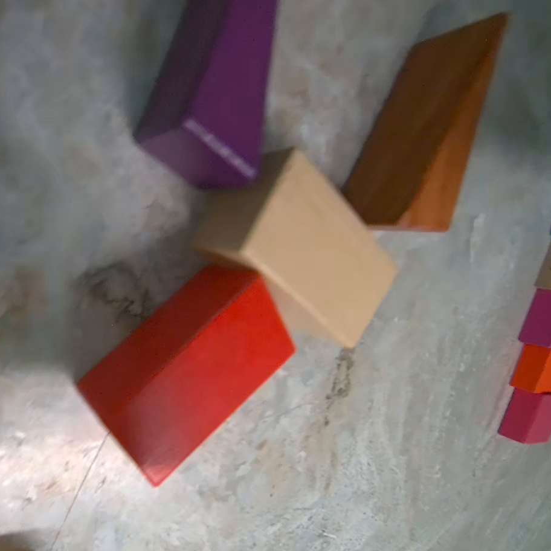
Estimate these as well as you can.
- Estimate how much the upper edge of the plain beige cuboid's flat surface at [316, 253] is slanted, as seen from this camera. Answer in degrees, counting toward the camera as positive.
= 9
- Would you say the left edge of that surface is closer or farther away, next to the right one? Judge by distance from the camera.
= closer
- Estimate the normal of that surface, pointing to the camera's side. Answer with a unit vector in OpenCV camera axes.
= (0.66, 0.13, -0.74)
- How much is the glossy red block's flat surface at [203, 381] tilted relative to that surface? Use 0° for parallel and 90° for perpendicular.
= 5 degrees
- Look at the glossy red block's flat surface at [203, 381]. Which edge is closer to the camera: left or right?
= left
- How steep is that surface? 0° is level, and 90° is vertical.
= 6 degrees
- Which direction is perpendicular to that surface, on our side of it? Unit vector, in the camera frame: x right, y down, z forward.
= (0.63, 0.05, -0.77)
